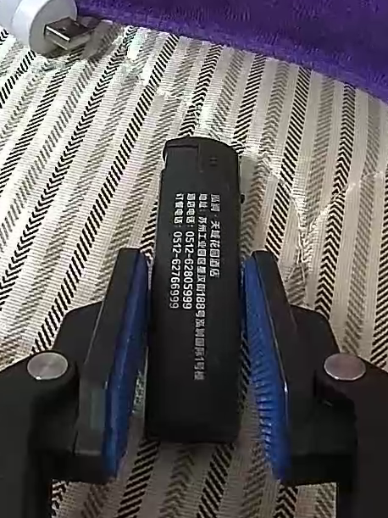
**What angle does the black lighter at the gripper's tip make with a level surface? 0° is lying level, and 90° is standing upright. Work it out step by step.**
Ends: upper [201, 137]; lower [187, 443]
Axis, lower to upper (right, down, forward): (0.04, -0.90, 0.44)
Up: (0.01, -0.45, -0.89)
Result: 1 deg.

